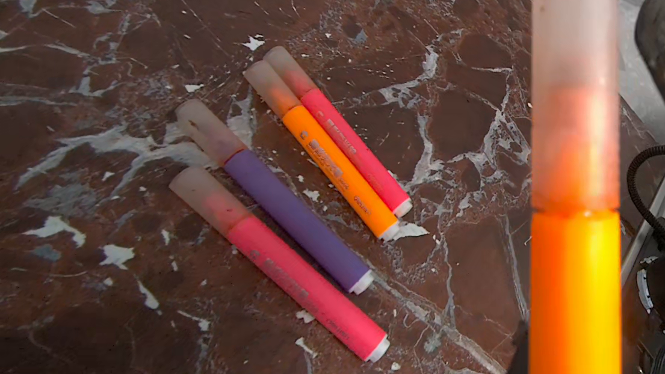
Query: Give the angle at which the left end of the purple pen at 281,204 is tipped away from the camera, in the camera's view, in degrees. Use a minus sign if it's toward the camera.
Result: 13
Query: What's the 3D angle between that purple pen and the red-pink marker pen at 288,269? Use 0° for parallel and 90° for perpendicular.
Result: 3°.
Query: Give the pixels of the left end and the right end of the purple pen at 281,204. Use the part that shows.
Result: 181,104 and 367,288
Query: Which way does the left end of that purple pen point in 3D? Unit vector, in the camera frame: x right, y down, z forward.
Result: (-0.66, -0.72, 0.18)
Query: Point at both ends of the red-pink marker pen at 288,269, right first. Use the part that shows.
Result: 383,354 and 179,173
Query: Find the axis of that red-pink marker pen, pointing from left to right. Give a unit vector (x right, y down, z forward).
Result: (0.69, 0.70, -0.16)
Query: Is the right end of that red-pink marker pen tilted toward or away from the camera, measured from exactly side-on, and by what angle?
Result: 6° toward.
